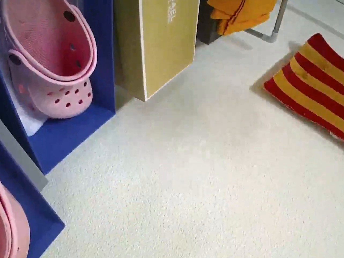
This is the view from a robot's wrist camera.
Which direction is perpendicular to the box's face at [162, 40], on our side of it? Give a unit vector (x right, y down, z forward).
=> [0.81, 0.42, -0.41]
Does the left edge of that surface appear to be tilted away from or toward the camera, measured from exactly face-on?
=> Toward the camera
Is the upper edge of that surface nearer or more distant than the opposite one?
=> Nearer
